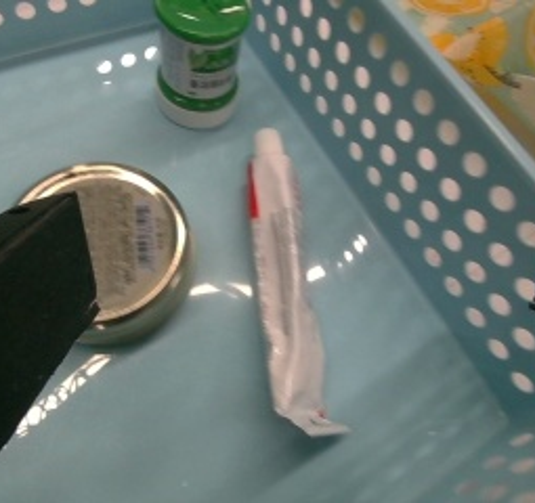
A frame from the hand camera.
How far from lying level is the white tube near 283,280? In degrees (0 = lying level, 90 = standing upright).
2 deg
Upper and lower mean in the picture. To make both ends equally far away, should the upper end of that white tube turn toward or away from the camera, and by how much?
turn it toward the camera by 24 deg
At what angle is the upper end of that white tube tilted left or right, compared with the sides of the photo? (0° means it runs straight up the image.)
left by 7 deg
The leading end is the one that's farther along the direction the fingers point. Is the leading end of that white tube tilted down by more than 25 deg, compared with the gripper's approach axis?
nope
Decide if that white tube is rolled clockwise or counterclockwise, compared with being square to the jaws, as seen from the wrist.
counterclockwise
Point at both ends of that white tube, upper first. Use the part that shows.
263,128 and 304,438
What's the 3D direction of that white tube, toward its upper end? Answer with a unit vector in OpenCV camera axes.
(-0.11, -0.90, 0.43)
